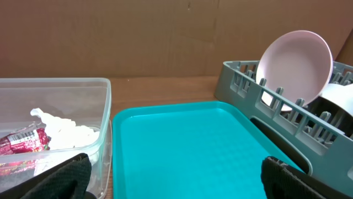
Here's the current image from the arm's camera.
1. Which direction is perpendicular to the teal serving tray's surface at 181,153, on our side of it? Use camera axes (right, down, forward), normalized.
(0.09, -0.86, -0.50)
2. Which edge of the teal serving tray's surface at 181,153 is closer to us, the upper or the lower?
lower
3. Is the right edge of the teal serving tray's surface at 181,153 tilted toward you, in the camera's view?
no
